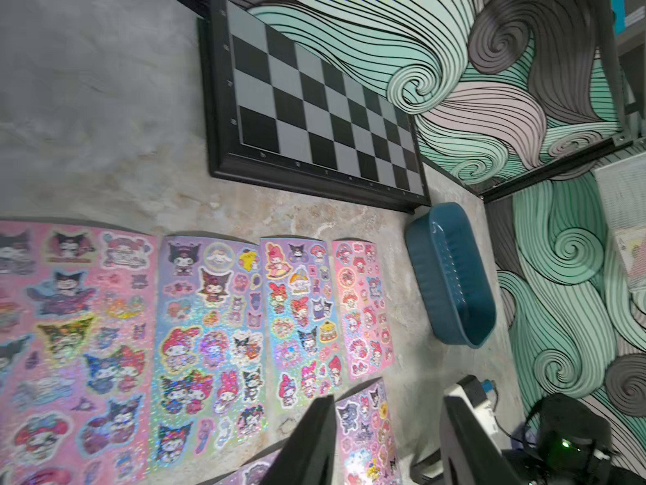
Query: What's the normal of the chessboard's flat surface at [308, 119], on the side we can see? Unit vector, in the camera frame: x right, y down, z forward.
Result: (0.56, -0.27, -0.78)
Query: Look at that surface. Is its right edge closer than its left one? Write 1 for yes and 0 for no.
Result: 0
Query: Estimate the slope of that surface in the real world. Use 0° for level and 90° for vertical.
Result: 1°
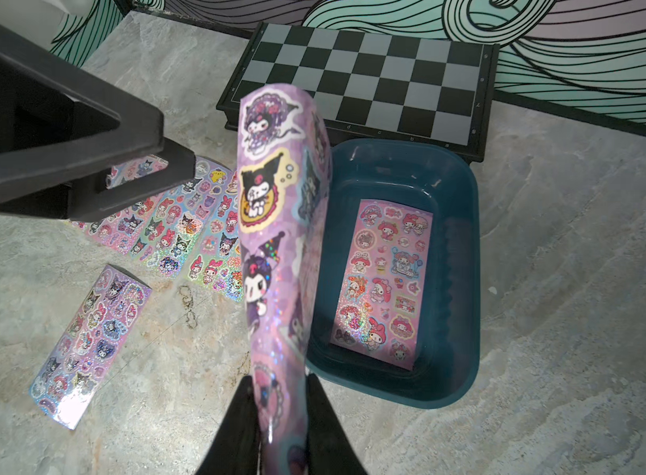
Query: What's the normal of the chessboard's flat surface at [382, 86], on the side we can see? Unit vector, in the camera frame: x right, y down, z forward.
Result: (0.04, -0.33, -0.94)
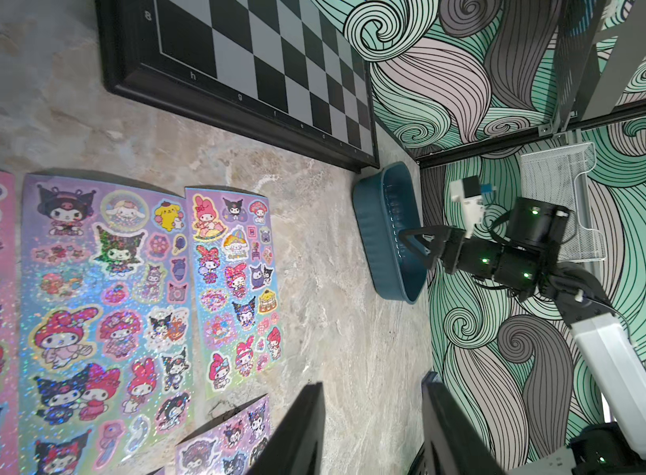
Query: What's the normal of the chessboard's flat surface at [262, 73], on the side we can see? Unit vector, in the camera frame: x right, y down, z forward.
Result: (0.78, -0.11, -0.62)
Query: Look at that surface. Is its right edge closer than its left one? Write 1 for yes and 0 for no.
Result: 0
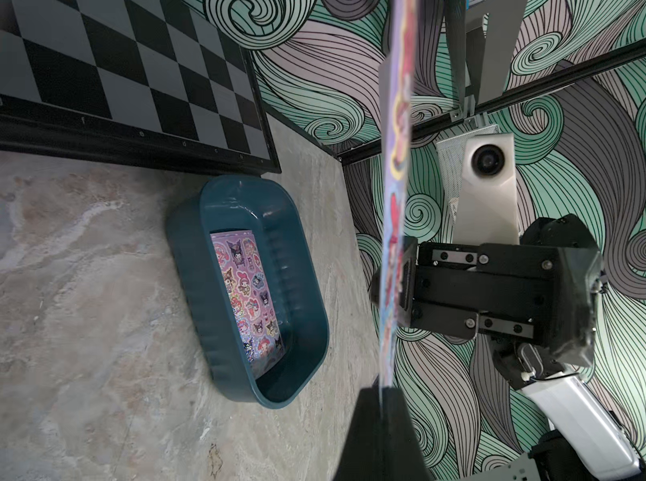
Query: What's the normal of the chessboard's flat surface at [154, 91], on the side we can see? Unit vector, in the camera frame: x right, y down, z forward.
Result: (0.86, -0.24, -0.46)
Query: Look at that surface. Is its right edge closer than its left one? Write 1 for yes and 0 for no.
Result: 0
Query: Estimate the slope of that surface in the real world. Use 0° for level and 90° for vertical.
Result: 0°
